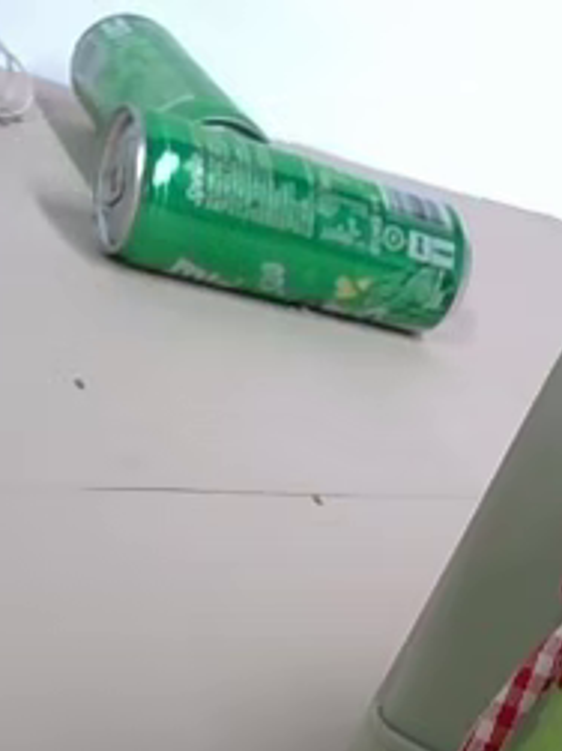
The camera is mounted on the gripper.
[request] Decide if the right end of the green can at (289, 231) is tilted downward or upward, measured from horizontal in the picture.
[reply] downward
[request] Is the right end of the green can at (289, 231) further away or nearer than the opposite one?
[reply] further away
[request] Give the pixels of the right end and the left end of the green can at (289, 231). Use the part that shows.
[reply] (467, 278) and (96, 181)
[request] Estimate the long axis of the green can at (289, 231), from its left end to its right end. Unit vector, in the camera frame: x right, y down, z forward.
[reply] x=0.89, y=0.13, z=0.44
